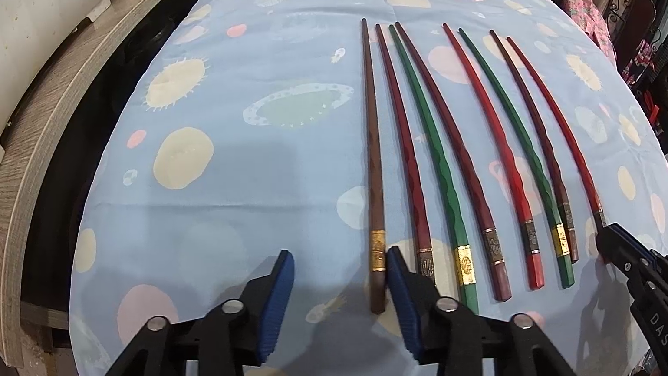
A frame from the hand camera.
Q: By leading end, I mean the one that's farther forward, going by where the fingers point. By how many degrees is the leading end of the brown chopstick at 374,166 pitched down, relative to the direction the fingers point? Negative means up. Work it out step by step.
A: Ends: upper 363,18; lower 377,314
Axis, lower to upper (right, down, forward): (0.03, -0.90, 0.43)
Fingers: (0.00, -0.27, 0.96)
Result: -49
